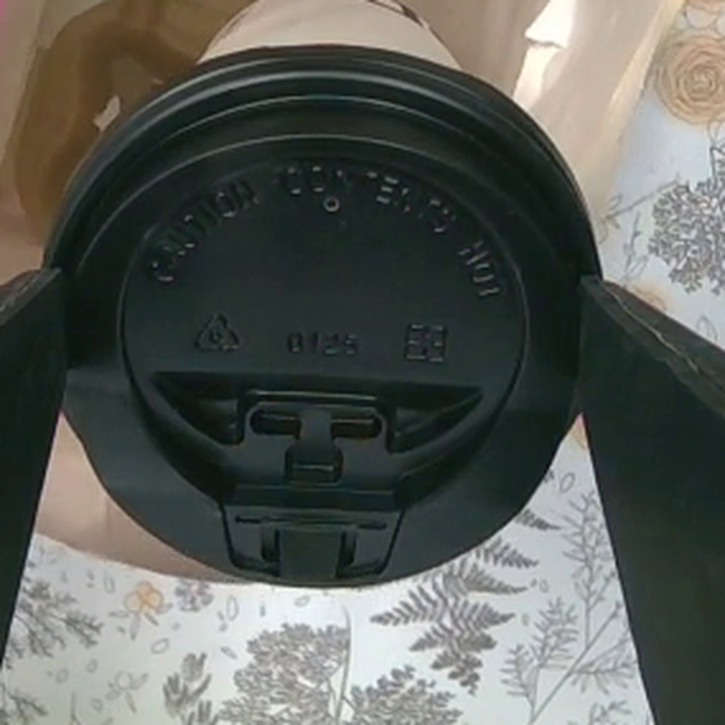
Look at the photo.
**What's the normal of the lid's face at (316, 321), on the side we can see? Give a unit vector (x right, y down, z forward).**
(0.02, 0.58, -0.82)

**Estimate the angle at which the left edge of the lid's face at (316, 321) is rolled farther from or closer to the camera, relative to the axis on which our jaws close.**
0°.

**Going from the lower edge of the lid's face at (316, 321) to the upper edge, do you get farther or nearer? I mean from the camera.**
Nearer.

